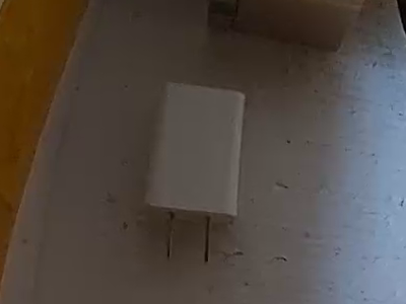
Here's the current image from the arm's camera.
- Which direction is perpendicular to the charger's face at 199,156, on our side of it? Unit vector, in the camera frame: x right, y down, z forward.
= (0.02, -0.27, -0.96)
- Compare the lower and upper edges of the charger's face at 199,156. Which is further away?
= upper
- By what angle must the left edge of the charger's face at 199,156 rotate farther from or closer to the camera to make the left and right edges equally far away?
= turn it farther from the camera by 1°
